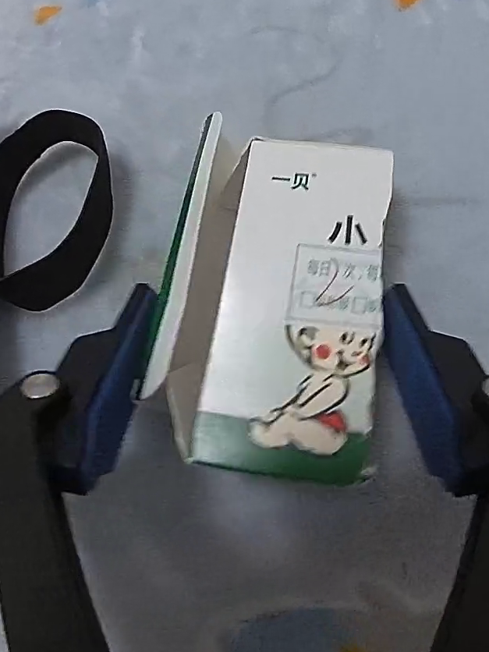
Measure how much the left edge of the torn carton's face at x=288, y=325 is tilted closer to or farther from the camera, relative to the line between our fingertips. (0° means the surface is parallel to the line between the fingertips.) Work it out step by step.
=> Normal (right, down, forward): (-0.07, -0.19, -0.98)
Line between the fingertips: (1.00, 0.01, -0.05)
Result: 2 deg farther from the camera.
